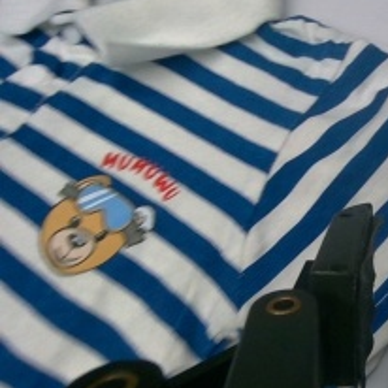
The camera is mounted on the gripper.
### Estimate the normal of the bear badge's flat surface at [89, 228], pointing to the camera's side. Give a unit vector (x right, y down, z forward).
(-0.42, -0.46, -0.78)

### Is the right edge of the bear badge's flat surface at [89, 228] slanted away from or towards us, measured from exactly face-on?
Towards.

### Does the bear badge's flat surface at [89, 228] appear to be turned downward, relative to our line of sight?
No.

